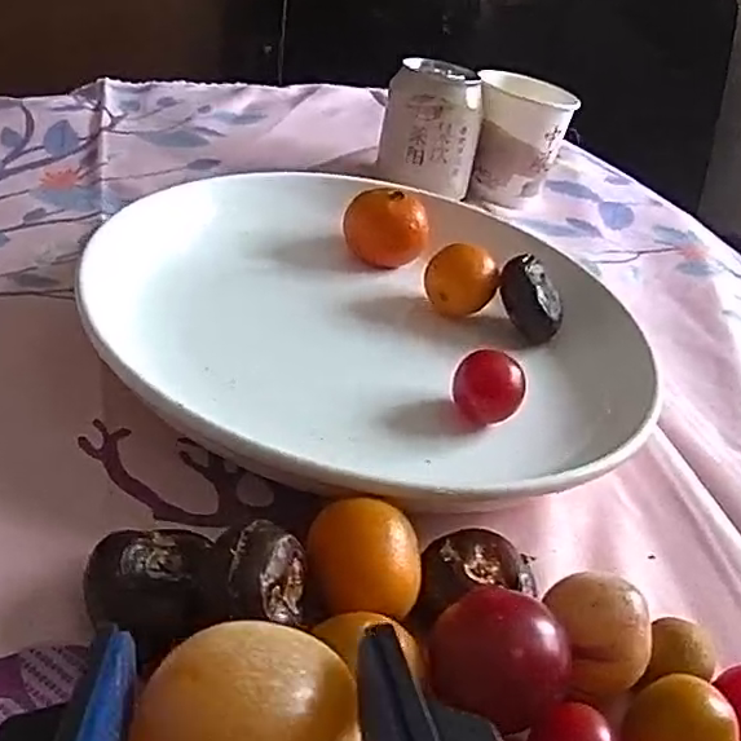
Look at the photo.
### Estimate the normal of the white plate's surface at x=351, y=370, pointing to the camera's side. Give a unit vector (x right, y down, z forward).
x=0.20, y=-0.81, z=-0.55

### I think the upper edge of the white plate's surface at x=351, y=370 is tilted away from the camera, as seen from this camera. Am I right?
yes

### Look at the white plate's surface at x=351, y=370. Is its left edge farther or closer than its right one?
closer

